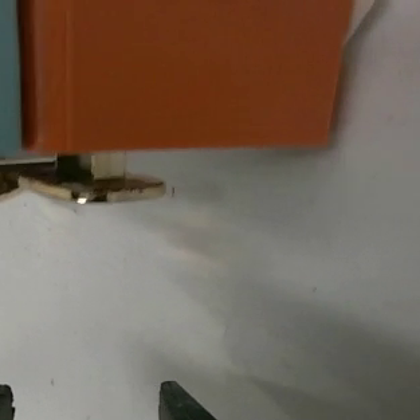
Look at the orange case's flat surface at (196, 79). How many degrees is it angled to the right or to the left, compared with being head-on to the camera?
Right by 43°
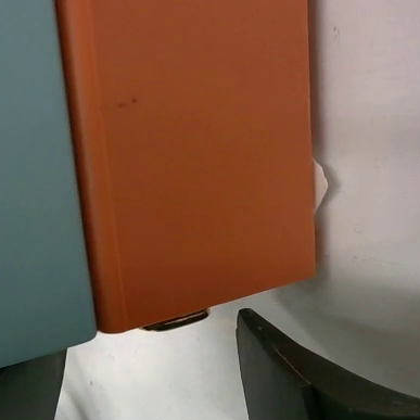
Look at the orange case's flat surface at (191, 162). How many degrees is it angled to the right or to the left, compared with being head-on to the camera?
Right by 33°
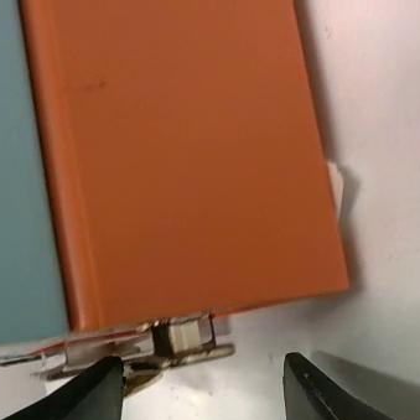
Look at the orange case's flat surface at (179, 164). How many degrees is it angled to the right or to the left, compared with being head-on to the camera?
Right by 22°
